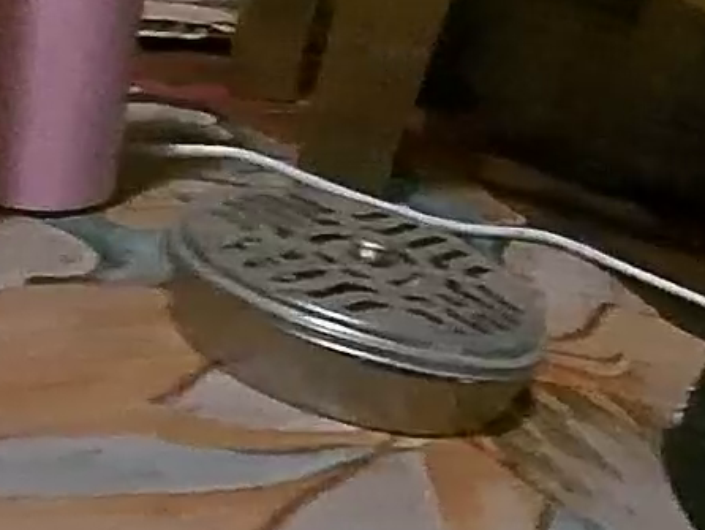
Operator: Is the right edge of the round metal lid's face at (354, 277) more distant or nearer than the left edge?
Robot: More distant.
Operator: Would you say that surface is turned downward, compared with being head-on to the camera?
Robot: No.
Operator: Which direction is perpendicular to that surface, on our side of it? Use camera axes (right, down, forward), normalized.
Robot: [0.28, -0.88, -0.38]
